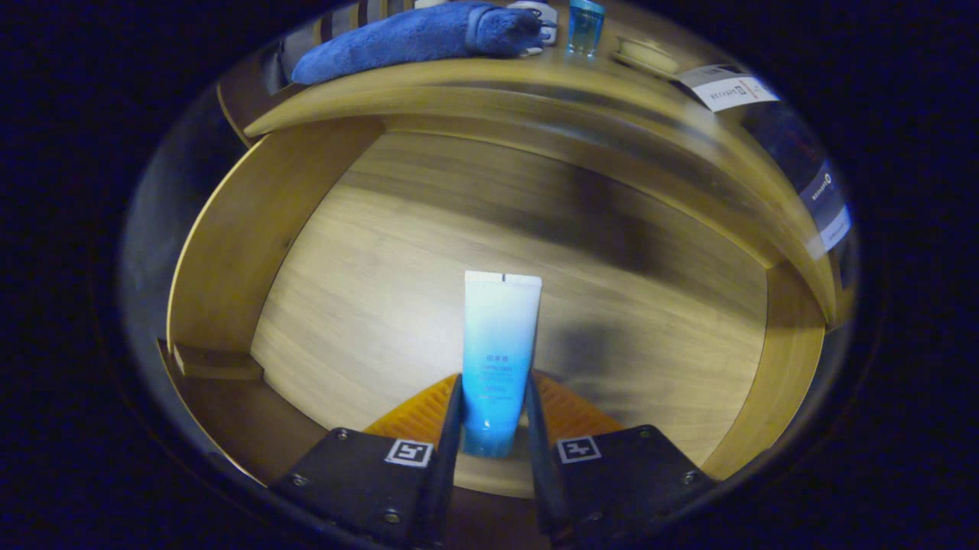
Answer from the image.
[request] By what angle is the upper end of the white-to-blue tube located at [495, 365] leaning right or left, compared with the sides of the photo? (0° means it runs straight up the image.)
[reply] right by 6°
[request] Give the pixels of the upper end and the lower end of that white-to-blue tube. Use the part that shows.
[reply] [504, 272] and [485, 456]
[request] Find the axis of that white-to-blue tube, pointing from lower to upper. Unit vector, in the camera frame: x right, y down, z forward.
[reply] (0.08, -1.00, 0.04)
